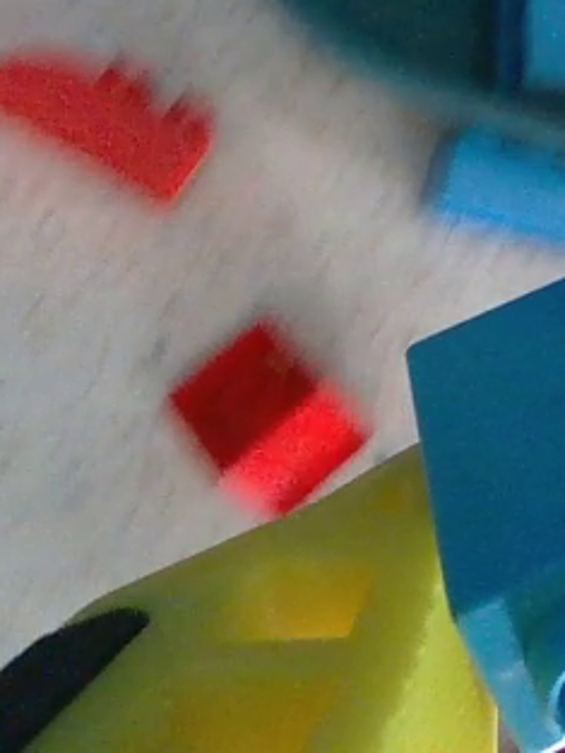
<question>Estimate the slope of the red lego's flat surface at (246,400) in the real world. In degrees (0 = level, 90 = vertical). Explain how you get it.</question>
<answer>Normal (right, down, forward): (-0.51, -0.48, -0.71)
Up: (0.03, 0.14, -0.99)
Result: 51 degrees</answer>
